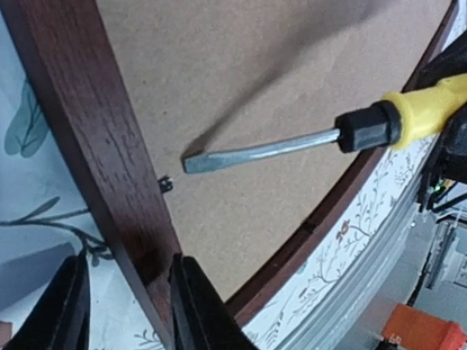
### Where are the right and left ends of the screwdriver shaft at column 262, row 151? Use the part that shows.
column 340, row 133 and column 183, row 167

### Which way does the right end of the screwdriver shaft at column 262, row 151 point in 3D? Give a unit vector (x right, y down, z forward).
x=0.97, y=-0.18, z=0.16

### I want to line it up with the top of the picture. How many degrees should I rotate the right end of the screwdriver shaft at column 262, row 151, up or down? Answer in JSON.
{"turn": "down", "degrees": 12}

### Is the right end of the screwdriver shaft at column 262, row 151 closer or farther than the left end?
Farther.

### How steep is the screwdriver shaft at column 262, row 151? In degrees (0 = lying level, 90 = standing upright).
35 degrees.

